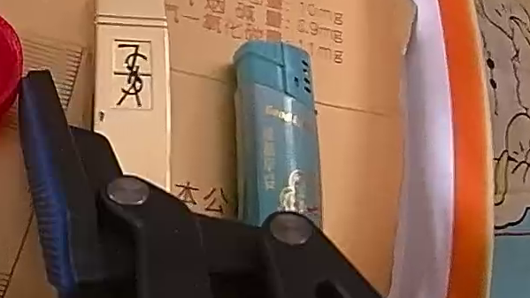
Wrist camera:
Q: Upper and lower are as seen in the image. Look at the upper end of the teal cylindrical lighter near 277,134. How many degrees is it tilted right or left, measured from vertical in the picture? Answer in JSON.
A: {"direction": "left", "degrees": 2}
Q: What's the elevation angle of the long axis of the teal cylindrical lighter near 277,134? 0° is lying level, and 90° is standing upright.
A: 4°
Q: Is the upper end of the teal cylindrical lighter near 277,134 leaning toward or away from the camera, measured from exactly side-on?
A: away
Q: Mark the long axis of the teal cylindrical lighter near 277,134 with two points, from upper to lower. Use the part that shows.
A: 271,37 and 276,231
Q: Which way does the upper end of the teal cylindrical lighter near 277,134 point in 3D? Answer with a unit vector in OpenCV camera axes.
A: [-0.05, -0.97, 0.25]
